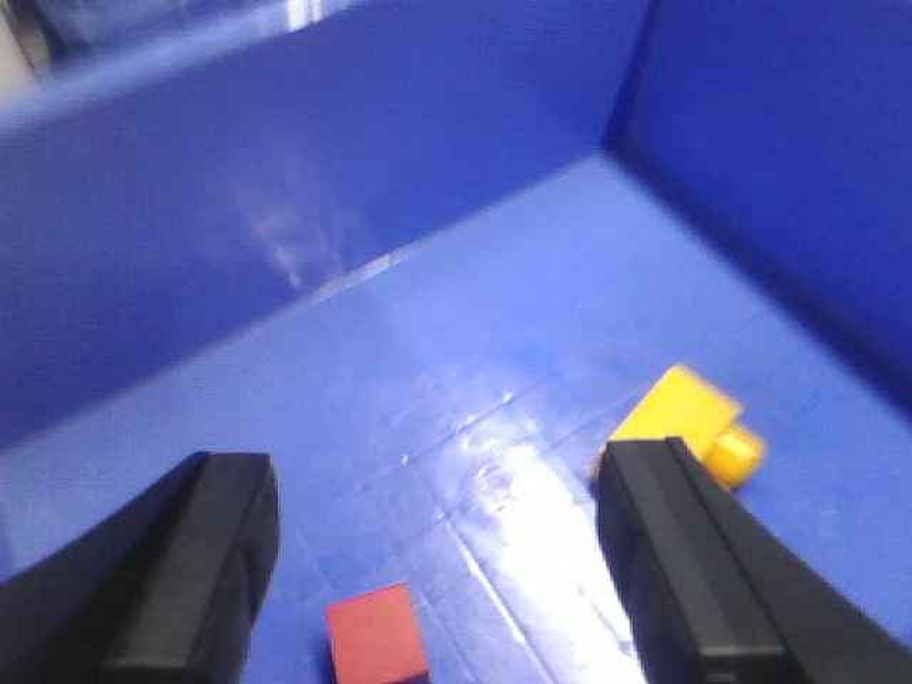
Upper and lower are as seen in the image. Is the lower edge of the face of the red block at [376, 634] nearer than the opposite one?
yep
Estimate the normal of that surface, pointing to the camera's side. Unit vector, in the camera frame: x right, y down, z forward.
x=-0.03, y=-0.58, z=-0.81
